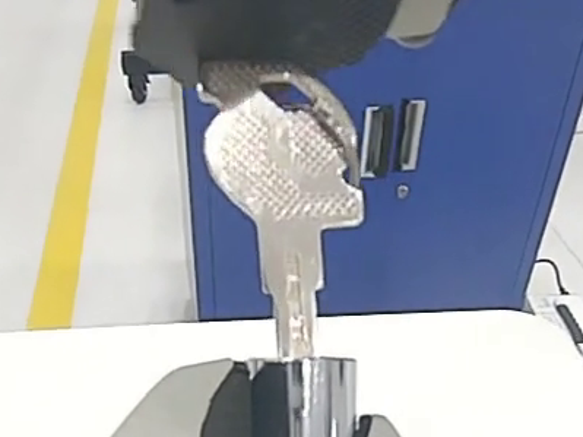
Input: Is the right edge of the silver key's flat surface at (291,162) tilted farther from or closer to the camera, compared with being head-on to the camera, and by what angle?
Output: Farther by 4 degrees.
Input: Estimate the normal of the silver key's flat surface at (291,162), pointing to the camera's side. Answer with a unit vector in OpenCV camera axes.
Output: (0.08, -0.01, -1.00)
